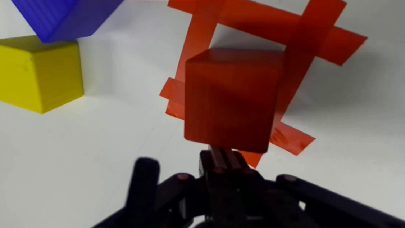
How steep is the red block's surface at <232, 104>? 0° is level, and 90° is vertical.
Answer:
2°
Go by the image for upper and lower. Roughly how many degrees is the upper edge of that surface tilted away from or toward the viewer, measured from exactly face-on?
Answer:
17° toward
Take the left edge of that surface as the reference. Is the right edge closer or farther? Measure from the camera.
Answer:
closer
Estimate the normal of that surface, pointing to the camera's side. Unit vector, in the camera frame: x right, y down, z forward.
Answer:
x=-0.28, y=0.33, z=-0.90
